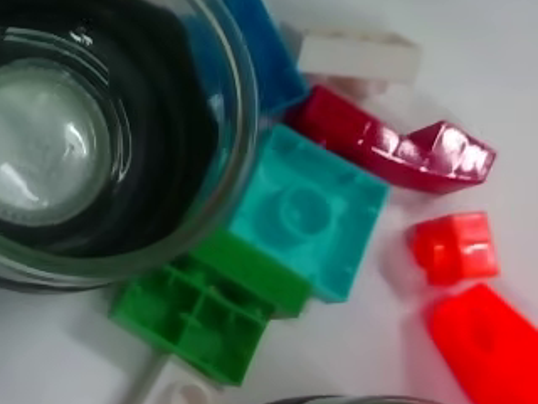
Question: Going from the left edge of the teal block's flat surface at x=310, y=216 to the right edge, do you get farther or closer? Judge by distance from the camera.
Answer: Farther

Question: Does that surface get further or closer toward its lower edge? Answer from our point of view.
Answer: Closer

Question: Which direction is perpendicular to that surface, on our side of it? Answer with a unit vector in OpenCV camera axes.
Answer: x=0.38, y=-0.19, z=-0.90

